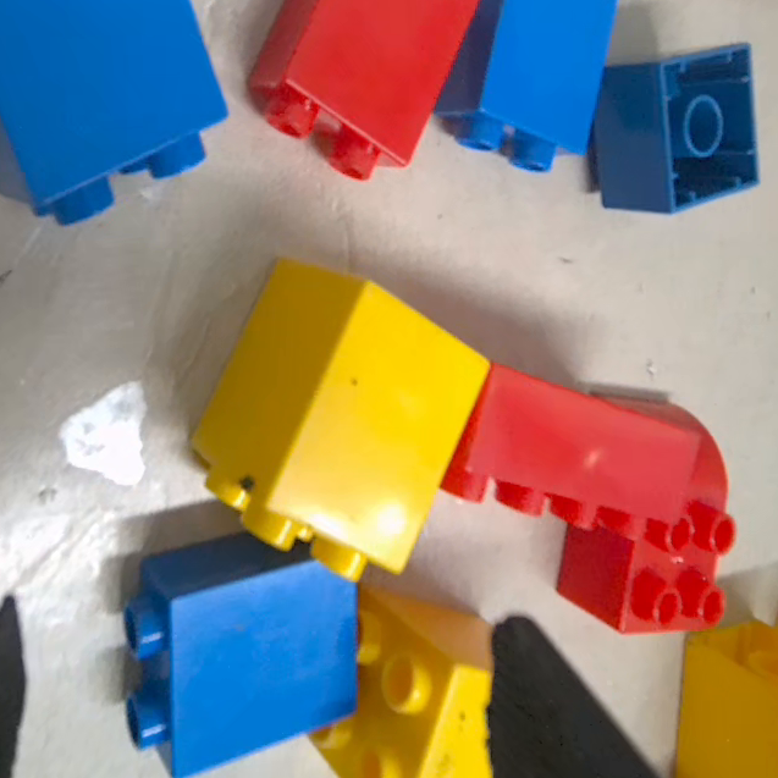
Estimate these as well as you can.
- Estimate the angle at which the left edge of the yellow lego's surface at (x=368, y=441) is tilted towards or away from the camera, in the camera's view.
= towards the camera by 32 deg
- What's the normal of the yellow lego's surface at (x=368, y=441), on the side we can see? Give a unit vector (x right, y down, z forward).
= (0.54, 0.24, -0.81)
